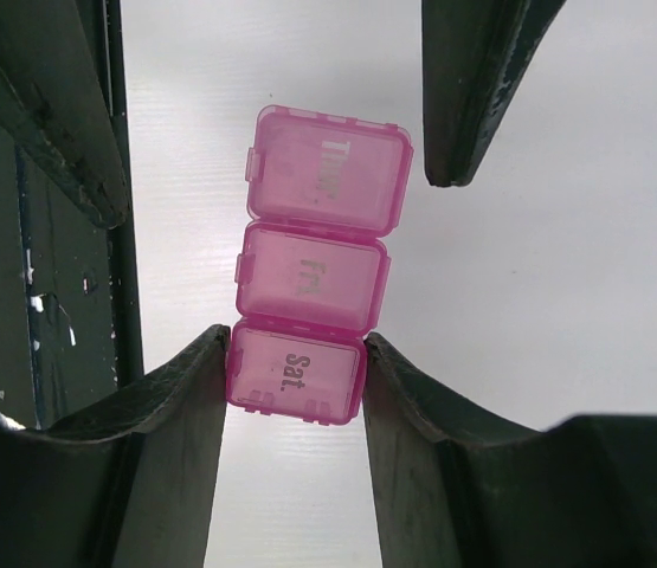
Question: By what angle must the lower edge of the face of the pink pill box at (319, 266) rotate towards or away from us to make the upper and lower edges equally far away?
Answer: turn it 11 deg towards us

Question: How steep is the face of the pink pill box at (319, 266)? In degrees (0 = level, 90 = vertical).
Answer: 11 deg

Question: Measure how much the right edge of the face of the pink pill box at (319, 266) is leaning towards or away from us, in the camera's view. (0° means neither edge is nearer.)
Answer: 4 deg towards us

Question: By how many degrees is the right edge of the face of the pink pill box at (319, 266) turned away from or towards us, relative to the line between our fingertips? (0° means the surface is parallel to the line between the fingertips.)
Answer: 5 deg towards us

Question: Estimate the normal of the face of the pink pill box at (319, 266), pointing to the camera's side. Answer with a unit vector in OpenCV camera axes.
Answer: x=-0.04, y=0.23, z=-0.97

